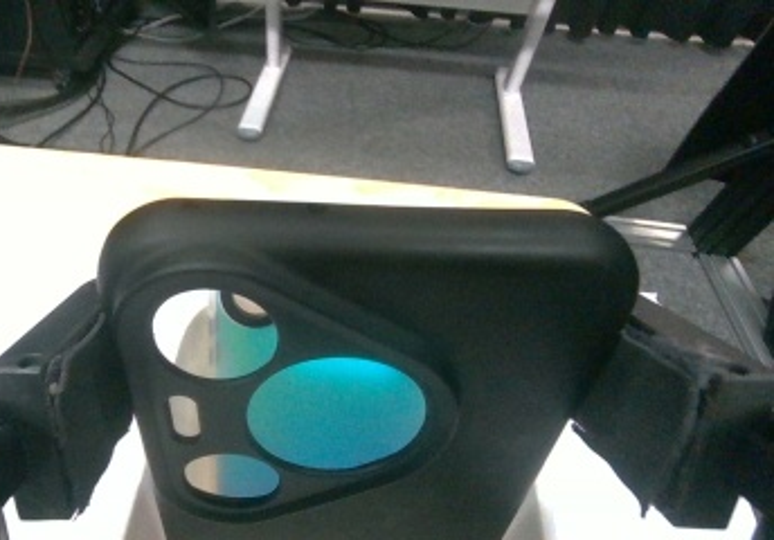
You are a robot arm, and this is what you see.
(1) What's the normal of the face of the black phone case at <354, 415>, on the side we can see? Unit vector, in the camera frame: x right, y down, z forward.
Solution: x=0.14, y=0.47, z=-0.87
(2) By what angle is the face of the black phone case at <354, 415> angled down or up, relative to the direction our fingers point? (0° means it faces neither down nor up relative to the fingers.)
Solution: 11 deg down
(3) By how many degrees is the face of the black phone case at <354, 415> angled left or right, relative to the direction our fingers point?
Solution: 1 deg left
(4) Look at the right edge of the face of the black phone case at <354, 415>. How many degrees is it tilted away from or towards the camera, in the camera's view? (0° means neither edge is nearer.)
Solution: 6 deg away
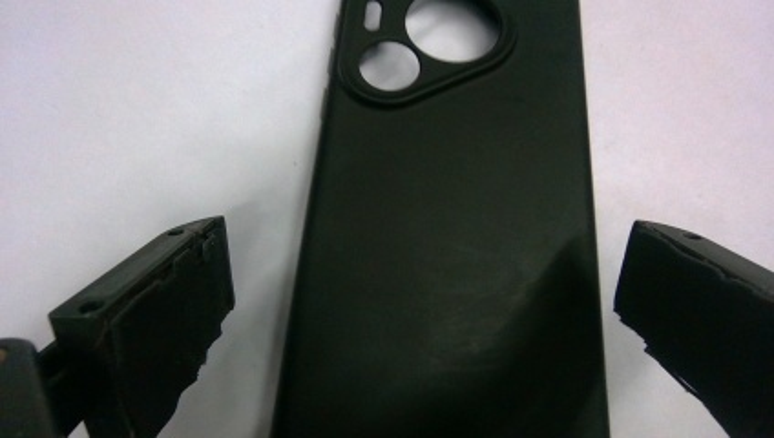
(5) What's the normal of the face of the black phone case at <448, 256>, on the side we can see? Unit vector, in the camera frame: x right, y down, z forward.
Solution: x=0.03, y=-0.27, z=-0.96
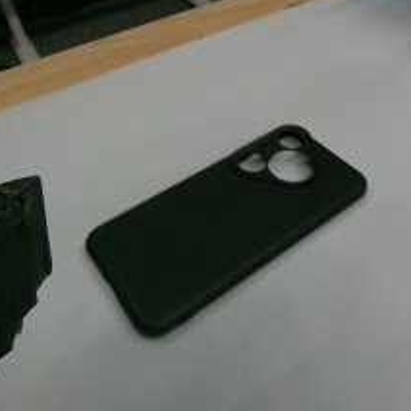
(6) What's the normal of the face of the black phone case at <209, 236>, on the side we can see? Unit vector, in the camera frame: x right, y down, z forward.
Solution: x=-0.04, y=-0.62, z=-0.78
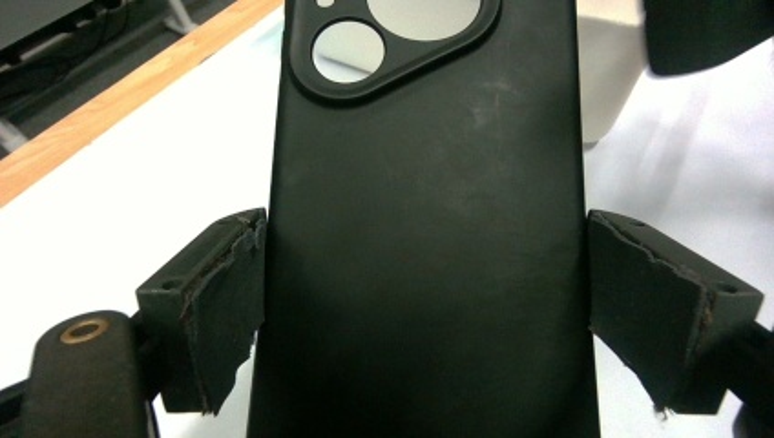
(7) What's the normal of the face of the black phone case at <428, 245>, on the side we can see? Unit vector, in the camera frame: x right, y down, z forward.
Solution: x=-0.07, y=-0.17, z=-0.98
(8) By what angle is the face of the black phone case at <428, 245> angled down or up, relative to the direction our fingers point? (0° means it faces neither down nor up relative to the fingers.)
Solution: 28 deg up
